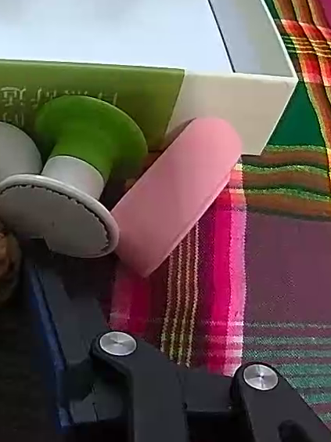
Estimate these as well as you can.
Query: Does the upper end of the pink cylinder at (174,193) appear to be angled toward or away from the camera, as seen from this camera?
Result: Away
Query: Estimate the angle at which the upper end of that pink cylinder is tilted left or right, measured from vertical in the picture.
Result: 36 degrees right
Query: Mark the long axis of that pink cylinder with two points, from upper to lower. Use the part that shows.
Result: (224,119) and (121,263)
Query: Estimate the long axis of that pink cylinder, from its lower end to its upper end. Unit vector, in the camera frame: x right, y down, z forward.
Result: (0.54, -0.72, 0.44)
